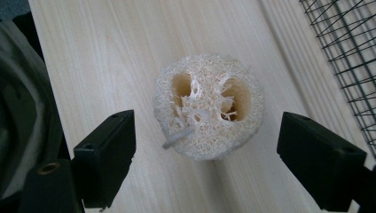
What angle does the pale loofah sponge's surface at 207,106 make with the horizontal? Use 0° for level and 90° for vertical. 12 degrees
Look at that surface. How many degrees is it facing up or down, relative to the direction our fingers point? 36 degrees up
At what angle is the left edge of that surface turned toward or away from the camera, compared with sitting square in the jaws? 0 degrees
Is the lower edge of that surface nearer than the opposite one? yes
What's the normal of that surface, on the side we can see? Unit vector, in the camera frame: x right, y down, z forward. (0.02, -0.32, -0.95)
